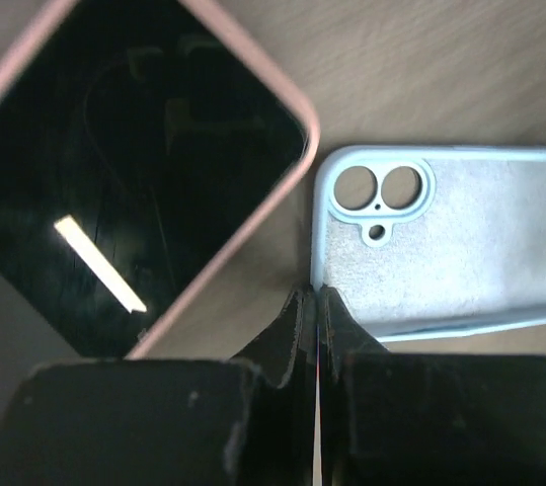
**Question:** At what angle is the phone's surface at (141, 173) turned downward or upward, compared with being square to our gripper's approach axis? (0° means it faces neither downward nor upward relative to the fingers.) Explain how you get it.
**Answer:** Normal (right, down, forward): x=0.10, y=0.40, z=-0.91
Fingers: x=0.07, y=-0.77, z=0.64
Result: 26° up

